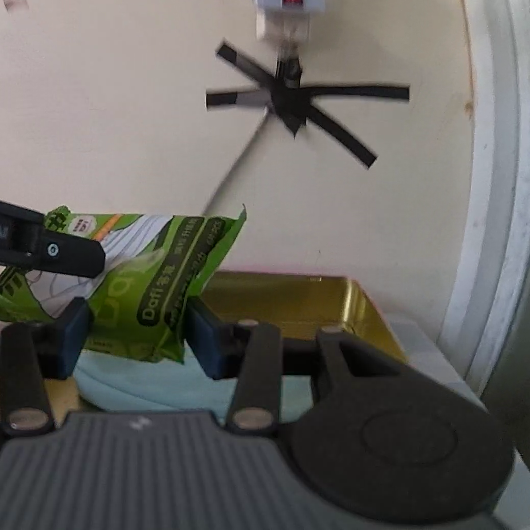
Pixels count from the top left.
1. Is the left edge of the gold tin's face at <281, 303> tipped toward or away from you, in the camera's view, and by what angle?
2° toward me
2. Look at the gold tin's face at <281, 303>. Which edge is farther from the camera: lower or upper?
The lower edge
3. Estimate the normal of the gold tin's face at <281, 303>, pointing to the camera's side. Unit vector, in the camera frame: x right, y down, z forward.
(0.00, 0.28, -0.96)
